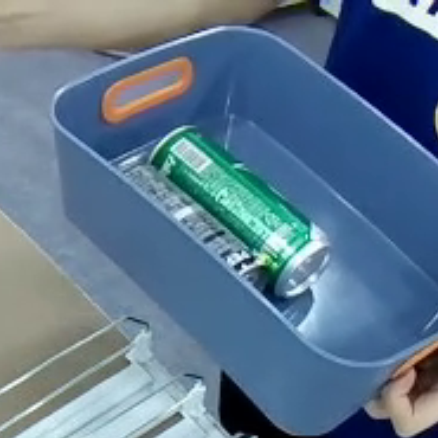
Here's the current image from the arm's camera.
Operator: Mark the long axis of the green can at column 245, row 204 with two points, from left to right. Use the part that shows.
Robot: column 164, row 137 and column 323, row 273
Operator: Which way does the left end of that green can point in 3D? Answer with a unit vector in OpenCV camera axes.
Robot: x=-0.68, y=-0.61, z=0.40
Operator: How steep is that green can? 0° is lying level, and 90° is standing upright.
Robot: 3 degrees
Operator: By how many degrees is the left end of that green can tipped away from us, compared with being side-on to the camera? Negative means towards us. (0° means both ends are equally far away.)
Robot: 23
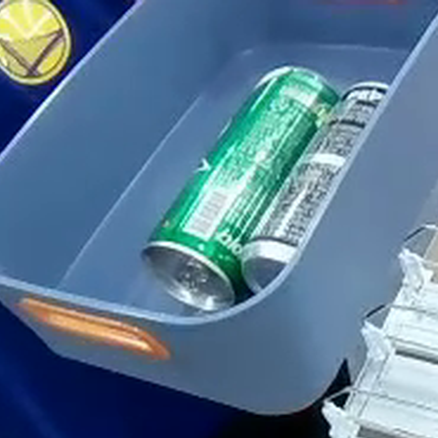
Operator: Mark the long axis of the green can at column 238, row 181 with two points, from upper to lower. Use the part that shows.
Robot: column 309, row 69 and column 171, row 295
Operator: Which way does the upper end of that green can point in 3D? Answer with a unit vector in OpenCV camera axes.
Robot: x=0.45, y=-0.79, z=0.41
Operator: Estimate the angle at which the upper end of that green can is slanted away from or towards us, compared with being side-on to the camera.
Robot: away from us by 27 degrees
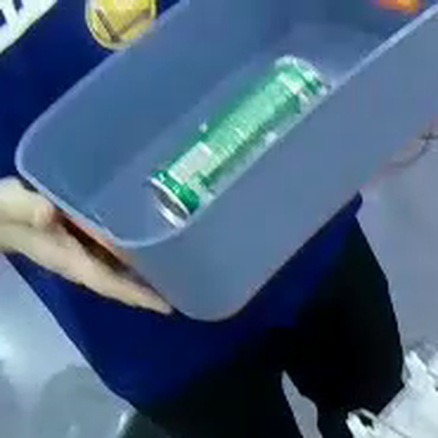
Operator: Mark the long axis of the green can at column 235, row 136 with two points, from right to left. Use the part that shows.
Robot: column 315, row 68 and column 158, row 208
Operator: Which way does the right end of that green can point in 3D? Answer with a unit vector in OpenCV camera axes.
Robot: x=0.70, y=-0.69, z=0.17
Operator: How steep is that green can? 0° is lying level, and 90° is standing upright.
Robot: 4 degrees
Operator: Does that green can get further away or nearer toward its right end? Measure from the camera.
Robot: further away
